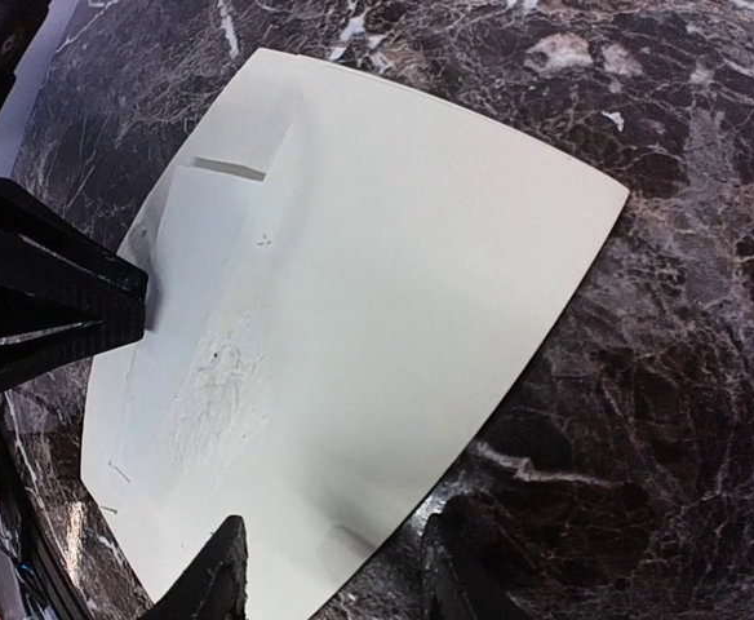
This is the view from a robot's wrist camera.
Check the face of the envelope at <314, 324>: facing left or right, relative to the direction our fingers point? Left.
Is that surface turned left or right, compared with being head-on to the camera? Left.
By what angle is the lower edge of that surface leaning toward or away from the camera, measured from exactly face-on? Toward by 4 degrees.
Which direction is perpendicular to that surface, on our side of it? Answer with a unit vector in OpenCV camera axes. [-0.48, -0.09, -0.87]
